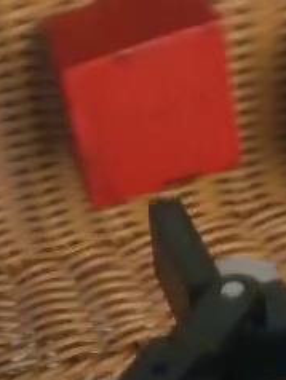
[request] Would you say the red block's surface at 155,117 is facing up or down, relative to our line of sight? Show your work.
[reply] Normal (right, down, forward): x=0.21, y=0.42, z=-0.88
Result: down
